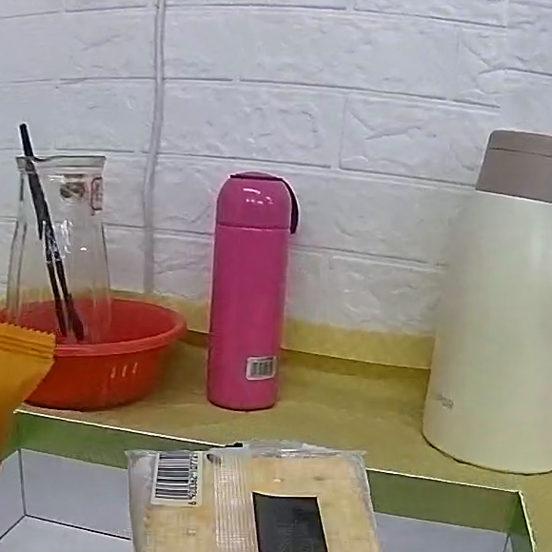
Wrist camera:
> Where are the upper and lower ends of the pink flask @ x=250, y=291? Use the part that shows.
x=260, y=174 and x=242, y=410
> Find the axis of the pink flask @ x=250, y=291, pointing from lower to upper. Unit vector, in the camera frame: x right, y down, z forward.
x=0.08, y=-0.99, z=-0.12
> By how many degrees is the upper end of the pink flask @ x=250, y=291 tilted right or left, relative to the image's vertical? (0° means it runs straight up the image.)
Right by 4 degrees
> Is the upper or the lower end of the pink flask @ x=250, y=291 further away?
The lower end
